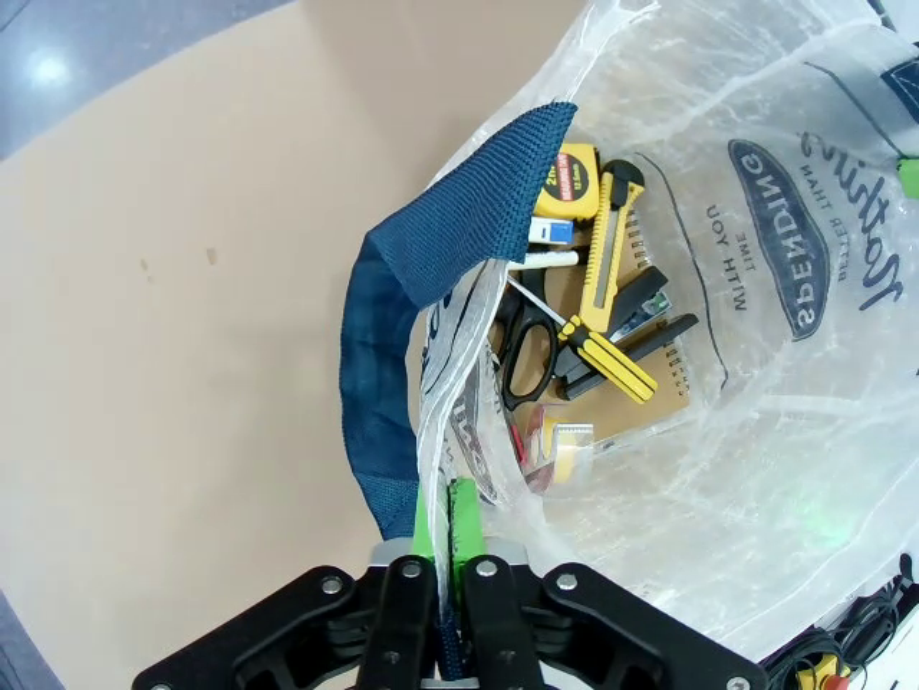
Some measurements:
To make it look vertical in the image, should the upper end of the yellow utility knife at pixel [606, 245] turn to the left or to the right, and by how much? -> Turn it left by 9°.
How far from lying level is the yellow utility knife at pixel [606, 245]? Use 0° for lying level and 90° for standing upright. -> 0°.
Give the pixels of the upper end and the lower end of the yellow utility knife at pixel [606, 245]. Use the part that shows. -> [619, 159] and [591, 331]
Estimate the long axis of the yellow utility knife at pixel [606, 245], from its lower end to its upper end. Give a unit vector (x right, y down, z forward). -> x=0.20, y=-0.98, z=0.01
